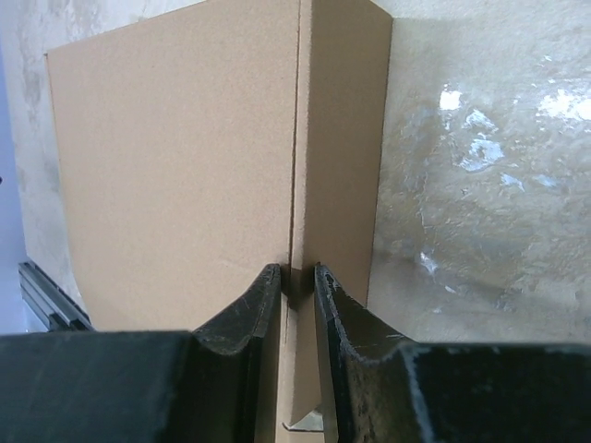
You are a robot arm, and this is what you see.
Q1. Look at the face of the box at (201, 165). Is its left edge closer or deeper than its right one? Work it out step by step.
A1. Normal (right, down, forward): x=-0.66, y=0.16, z=-0.73
Result: Deeper.

